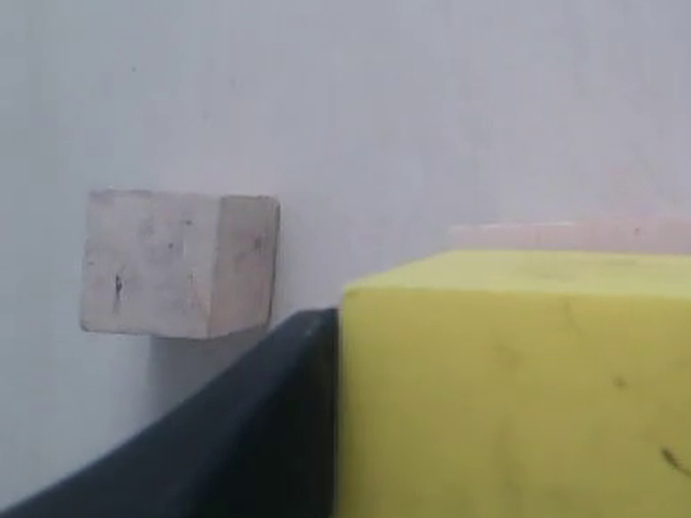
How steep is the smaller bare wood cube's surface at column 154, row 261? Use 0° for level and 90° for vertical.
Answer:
1 deg
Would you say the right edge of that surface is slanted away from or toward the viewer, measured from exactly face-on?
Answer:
toward the viewer
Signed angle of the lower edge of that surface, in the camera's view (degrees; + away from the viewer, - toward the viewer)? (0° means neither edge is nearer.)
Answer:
2
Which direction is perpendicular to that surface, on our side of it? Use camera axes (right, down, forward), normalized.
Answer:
x=-0.32, y=0.04, z=-0.95
